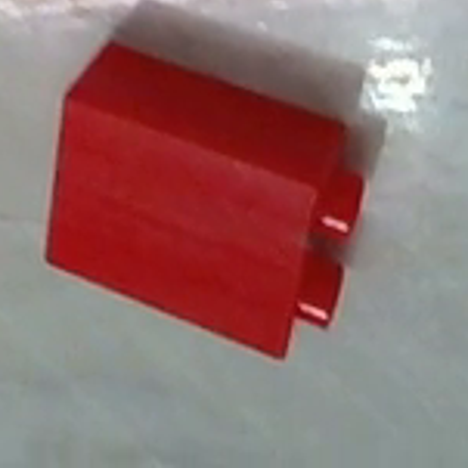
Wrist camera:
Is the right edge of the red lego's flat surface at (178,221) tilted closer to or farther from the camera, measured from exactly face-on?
Closer
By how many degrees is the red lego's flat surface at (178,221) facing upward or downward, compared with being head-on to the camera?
Down by 38 degrees
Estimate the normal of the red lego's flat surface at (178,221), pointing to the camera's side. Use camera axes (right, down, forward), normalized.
[-0.30, 0.59, -0.75]
